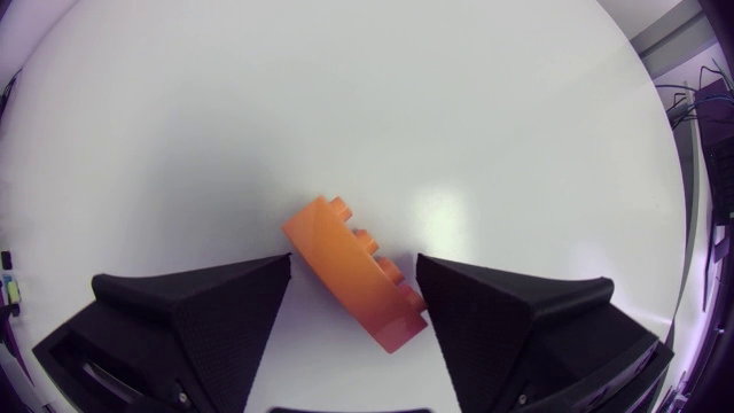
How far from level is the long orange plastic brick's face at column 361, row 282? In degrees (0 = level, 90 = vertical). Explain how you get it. Normal (right, down, forward): x=0.08, y=0.00, z=-1.00
Up: x=0.07, y=-0.06, z=-1.00
Result: 3°
